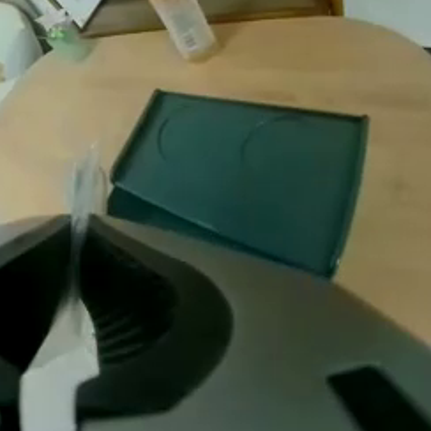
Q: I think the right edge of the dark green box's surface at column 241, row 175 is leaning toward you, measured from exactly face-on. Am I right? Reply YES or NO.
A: YES
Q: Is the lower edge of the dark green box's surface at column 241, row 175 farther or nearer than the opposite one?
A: nearer
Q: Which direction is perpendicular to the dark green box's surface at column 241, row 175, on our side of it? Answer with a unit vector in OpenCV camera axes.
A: (-0.24, -0.24, -0.94)
